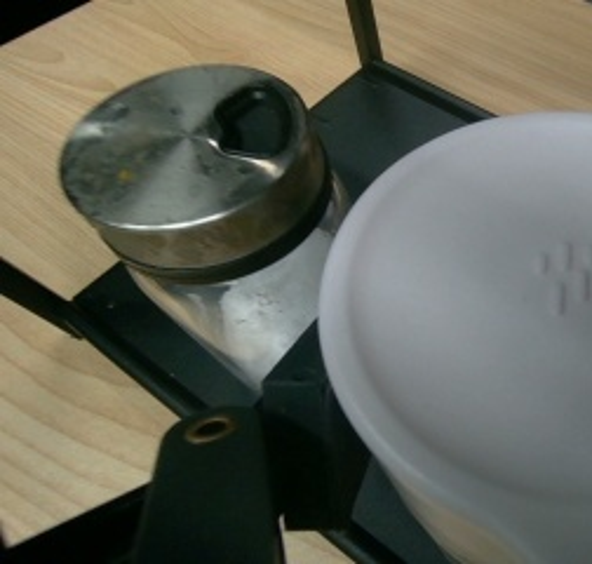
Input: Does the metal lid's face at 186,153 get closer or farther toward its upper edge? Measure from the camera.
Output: farther
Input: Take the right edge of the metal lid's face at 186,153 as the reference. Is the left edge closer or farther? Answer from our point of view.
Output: farther
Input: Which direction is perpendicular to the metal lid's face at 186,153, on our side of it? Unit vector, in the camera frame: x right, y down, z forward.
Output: [-0.28, -0.50, -0.82]
